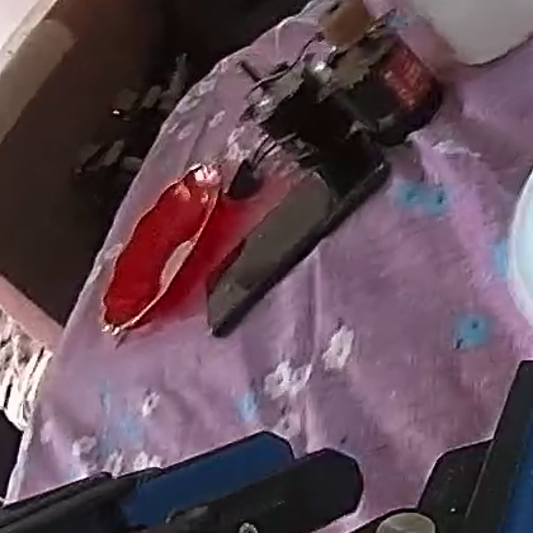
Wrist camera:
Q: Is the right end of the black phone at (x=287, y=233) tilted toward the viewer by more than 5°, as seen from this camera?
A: yes
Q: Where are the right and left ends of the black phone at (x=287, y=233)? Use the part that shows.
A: (x=377, y=148) and (x=201, y=321)
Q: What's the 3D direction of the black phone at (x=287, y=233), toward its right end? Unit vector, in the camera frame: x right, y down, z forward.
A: (0.70, -0.66, -0.28)
